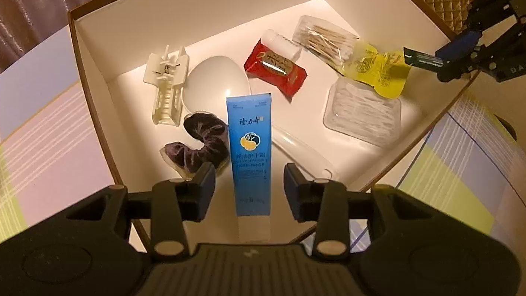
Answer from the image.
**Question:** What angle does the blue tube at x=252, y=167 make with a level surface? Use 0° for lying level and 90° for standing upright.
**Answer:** 1 degree

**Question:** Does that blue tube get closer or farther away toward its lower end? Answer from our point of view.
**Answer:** Closer

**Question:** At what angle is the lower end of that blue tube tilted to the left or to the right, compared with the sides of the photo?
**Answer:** 4 degrees right

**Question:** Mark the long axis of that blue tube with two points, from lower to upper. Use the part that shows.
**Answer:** x=257, y=240 and x=247, y=94

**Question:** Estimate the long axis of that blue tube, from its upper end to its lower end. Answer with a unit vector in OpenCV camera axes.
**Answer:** [0.08, 0.95, -0.31]

